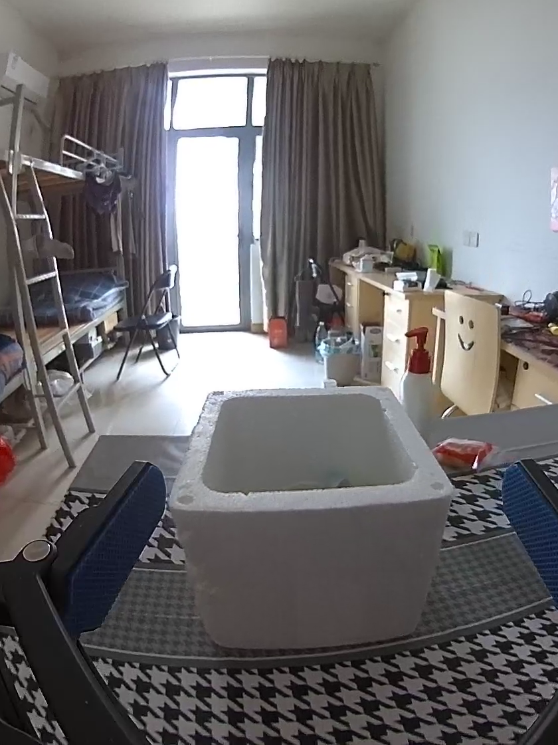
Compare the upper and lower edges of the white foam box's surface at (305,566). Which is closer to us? the upper edge
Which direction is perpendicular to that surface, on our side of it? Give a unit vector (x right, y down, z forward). x=0.00, y=0.36, z=-0.93
